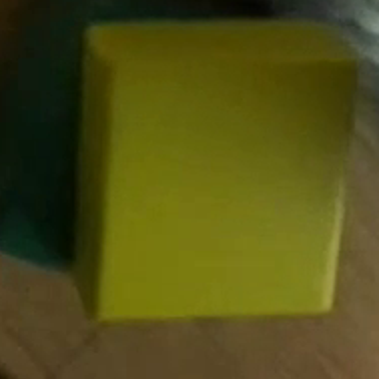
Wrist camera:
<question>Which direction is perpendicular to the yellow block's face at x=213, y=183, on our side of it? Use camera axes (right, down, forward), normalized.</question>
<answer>x=0.23, y=0.43, z=-0.87</answer>
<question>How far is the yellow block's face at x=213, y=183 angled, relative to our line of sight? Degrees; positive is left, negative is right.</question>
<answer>-16</answer>
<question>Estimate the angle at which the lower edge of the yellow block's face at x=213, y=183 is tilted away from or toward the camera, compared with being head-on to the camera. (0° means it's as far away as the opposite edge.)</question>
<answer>away from the camera by 26°</answer>
